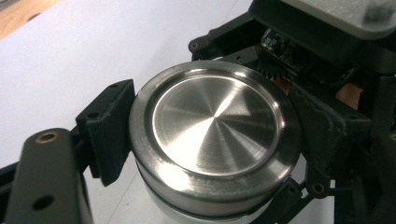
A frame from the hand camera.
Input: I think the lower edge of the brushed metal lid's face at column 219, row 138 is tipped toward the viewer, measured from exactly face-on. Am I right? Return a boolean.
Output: True
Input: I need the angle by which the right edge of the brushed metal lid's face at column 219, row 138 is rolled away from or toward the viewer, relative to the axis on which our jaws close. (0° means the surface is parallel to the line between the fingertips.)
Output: Away from the viewer by 1 degree
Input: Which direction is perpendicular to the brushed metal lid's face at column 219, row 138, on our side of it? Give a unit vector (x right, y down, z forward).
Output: x=0.02, y=-0.55, z=-0.83
